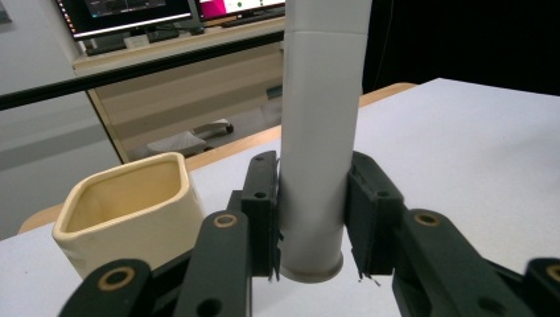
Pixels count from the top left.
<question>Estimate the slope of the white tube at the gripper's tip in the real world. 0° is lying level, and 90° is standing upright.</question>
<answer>73 degrees</answer>
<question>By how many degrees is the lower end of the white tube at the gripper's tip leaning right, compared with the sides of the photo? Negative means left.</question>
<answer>-4</answer>
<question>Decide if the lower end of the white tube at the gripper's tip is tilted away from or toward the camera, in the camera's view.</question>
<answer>away from the camera</answer>
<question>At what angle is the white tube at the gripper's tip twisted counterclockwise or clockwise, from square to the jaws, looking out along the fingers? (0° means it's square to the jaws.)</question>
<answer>clockwise by 2 degrees</answer>
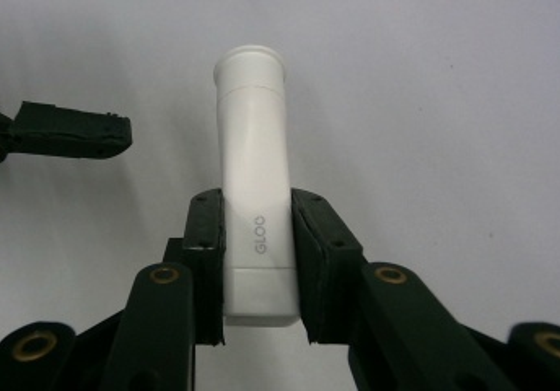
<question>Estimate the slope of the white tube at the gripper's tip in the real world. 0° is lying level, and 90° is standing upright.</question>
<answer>3 degrees</answer>
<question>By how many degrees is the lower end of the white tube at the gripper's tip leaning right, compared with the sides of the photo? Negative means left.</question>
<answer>3</answer>
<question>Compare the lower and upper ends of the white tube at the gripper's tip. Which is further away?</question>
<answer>the upper end</answer>
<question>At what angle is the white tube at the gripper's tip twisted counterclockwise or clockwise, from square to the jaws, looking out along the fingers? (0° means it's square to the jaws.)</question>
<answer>counterclockwise by 2 degrees</answer>
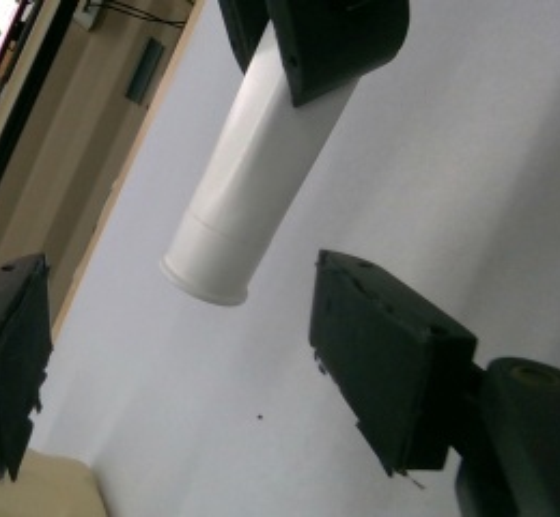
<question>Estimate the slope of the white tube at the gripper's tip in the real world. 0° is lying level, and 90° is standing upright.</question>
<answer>10 degrees</answer>
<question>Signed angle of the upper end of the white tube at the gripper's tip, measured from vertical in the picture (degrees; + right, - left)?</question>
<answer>25</answer>
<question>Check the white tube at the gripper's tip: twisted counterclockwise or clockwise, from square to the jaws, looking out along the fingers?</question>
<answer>clockwise</answer>
